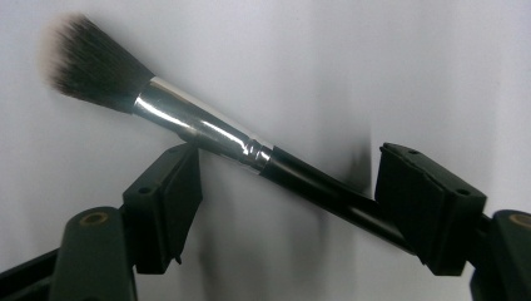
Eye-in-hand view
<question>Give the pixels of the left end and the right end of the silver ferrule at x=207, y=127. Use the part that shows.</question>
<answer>x=141, y=90 and x=267, y=161</answer>
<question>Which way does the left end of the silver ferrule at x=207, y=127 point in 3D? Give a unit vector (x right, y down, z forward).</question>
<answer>(-0.86, -0.49, -0.11)</answer>
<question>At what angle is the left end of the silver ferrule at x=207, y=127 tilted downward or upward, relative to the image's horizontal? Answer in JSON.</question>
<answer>{"direction": "up", "degrees": 29}</answer>
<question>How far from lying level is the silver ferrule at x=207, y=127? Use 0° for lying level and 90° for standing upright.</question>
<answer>3°</answer>
